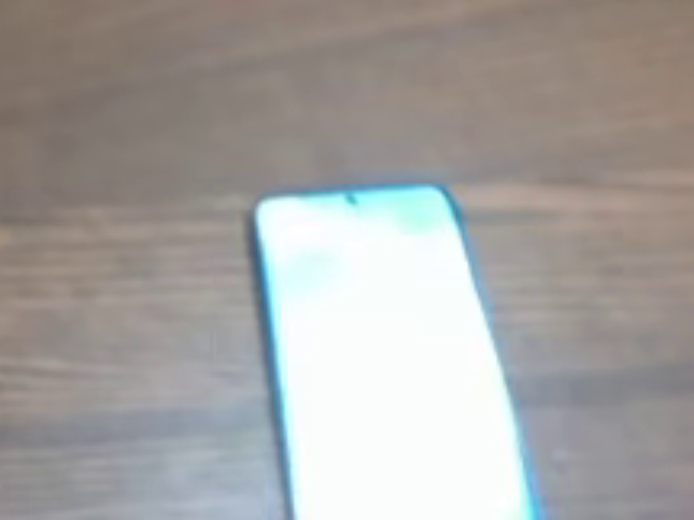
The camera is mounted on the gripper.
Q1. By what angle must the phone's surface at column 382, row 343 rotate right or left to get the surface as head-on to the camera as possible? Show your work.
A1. Normal (right, down, forward): x=0.18, y=-0.34, z=-0.92
Result: Turn it left by 12°

